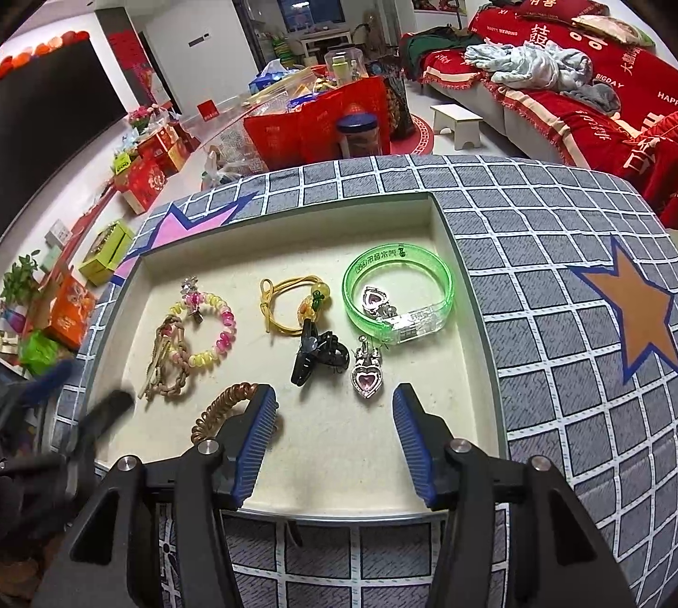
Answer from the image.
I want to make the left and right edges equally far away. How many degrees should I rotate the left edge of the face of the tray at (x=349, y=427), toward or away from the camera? Turn it 9° toward the camera.
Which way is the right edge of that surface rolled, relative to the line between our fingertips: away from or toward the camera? Toward the camera.
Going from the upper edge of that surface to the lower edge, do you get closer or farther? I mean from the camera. Closer.
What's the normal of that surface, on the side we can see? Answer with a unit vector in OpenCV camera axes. x=-0.19, y=-0.55, z=-0.81
